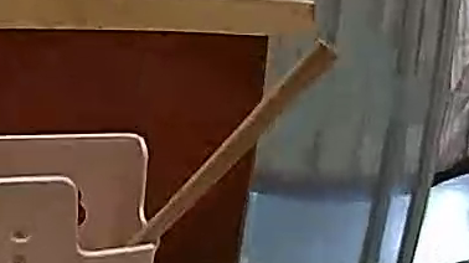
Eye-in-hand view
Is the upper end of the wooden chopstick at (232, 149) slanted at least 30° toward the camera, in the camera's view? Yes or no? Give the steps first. Ends: upper (329, 45); lower (132, 252)
Axis, lower to upper (right, down, forward): [0.66, -0.69, -0.31]
Result: No.
